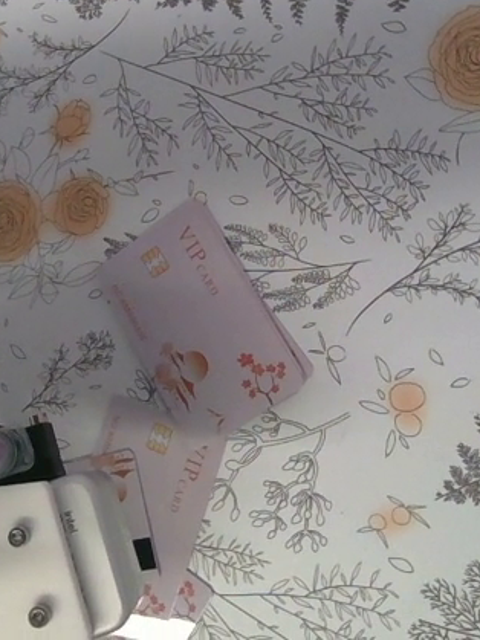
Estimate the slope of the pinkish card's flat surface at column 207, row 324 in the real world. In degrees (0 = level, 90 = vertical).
2°
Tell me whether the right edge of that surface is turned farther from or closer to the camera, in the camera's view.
closer to the camera
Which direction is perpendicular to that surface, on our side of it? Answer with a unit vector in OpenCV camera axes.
(-0.24, -0.02, -0.97)
